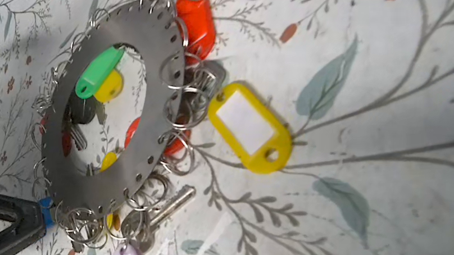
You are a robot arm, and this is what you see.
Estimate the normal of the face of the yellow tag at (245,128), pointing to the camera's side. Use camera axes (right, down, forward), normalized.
[-0.54, -0.25, -0.80]

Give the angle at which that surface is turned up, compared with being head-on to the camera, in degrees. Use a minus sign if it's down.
17

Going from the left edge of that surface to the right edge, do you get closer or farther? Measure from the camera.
Closer

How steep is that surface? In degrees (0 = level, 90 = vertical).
2 degrees

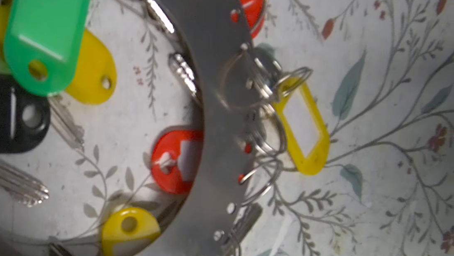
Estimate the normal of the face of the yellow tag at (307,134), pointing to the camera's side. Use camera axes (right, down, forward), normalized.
[0.75, -0.01, -0.66]

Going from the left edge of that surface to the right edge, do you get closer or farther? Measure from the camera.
Farther

